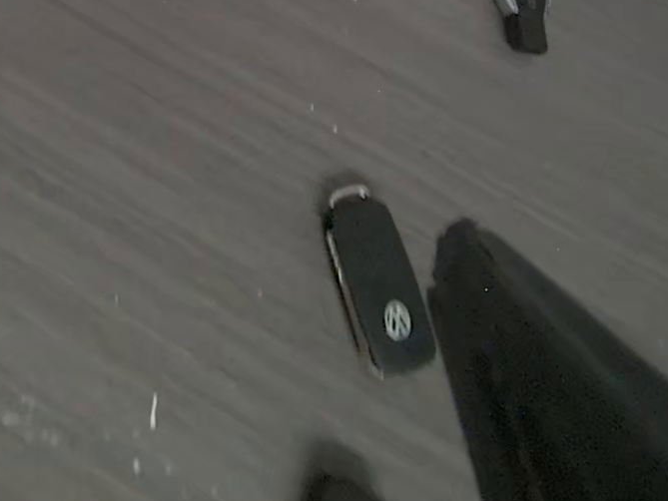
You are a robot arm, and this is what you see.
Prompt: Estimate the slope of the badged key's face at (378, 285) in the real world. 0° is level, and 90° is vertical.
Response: 0°

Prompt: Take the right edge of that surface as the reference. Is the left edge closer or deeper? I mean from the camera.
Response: closer

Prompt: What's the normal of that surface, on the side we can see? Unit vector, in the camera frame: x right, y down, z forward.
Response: (0.43, -0.14, -0.89)

